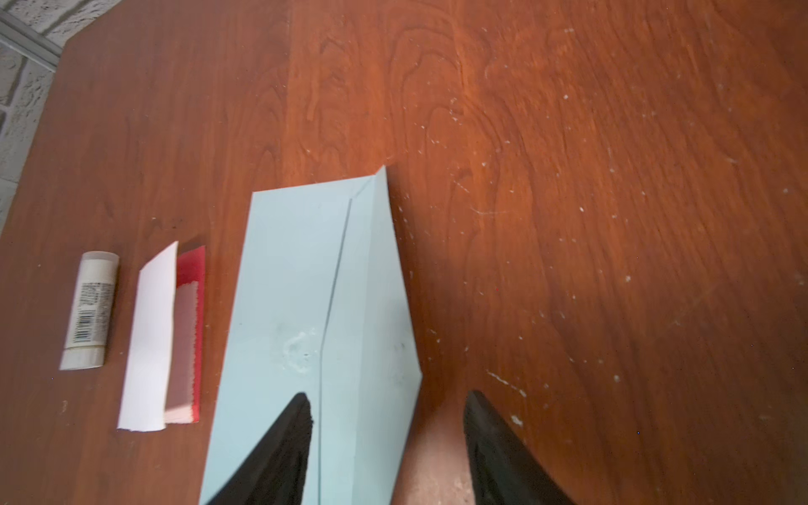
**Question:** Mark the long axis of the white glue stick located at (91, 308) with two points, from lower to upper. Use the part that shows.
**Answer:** (80, 369) and (101, 251)

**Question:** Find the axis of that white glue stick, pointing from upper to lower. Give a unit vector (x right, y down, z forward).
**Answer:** x=0.14, y=0.95, z=-0.28

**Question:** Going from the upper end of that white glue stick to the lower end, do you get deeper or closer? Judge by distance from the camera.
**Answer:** closer

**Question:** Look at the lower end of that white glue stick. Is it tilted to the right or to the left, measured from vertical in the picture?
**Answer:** left

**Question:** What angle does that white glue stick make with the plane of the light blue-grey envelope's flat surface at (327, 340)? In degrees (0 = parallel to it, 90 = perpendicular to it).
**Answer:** 0°

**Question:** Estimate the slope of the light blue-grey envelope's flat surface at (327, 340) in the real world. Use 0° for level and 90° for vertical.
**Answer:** 0°

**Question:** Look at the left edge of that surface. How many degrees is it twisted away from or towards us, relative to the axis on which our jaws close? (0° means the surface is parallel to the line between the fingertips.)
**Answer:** 22° away

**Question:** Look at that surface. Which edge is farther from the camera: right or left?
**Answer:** left

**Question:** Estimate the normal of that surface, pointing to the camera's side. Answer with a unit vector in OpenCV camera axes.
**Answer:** x=-0.31, y=-0.23, z=-0.92

